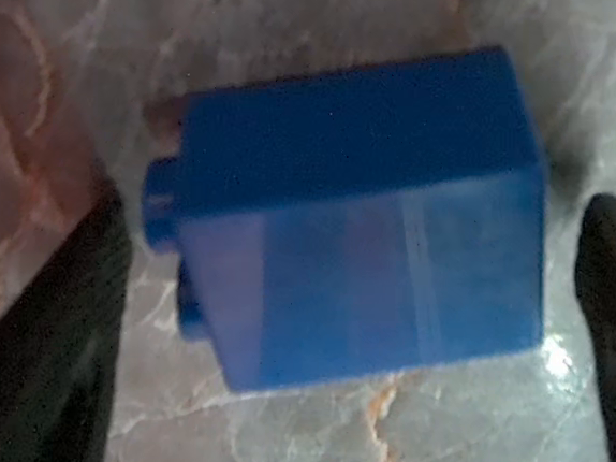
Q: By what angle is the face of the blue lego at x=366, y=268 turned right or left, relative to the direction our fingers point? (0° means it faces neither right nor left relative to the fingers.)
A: right by 2°
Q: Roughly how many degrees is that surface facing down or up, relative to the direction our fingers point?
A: up by 1°
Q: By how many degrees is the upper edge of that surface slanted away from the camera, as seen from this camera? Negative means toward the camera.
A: -55
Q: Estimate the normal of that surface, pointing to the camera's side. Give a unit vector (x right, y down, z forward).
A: [0.01, 0.80, -0.60]
